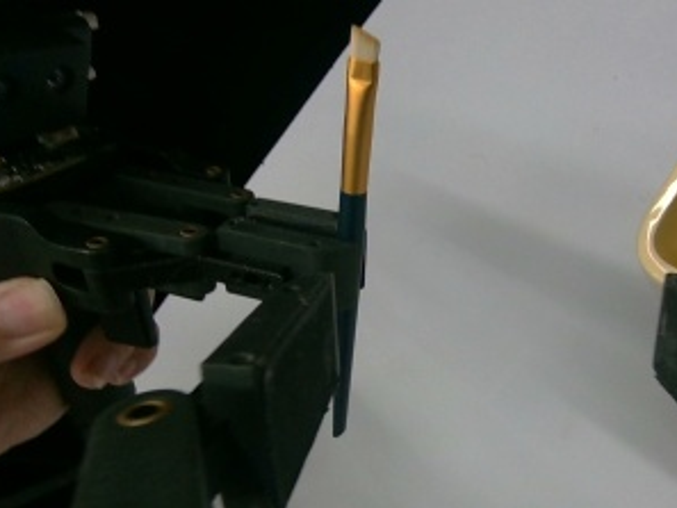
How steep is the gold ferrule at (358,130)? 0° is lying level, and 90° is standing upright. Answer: 39 deg.
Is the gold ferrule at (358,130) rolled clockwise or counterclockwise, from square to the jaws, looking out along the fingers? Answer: Clockwise.
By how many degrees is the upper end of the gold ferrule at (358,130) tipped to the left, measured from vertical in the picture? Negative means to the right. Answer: -5
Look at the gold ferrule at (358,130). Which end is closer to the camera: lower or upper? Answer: The upper end.
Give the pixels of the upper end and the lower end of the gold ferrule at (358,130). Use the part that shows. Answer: (364,60) and (353,195)
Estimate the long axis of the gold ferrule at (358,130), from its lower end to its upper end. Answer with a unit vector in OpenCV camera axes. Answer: (0.06, -0.85, -0.52)
